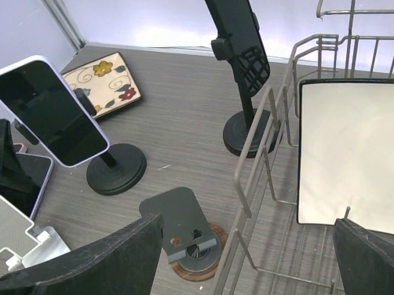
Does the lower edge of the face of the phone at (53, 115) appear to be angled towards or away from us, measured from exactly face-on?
Away
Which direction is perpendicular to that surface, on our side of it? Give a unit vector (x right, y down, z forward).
(0.37, 0.50, -0.78)
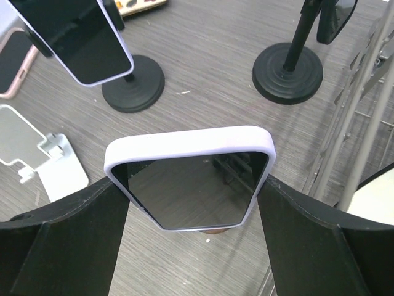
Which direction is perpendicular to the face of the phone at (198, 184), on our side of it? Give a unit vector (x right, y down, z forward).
(0.07, 0.86, -0.51)
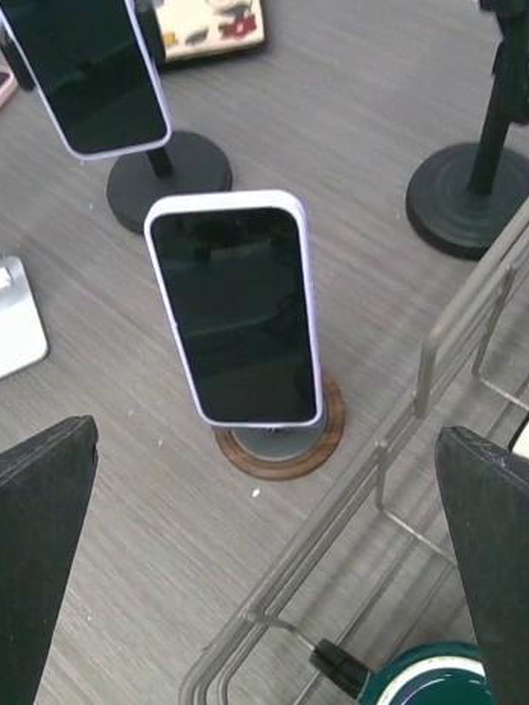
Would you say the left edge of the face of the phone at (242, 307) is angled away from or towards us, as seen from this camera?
Away
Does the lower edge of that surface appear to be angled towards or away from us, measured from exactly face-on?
Away
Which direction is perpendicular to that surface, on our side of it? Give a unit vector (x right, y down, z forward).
(-0.08, 0.68, -0.73)
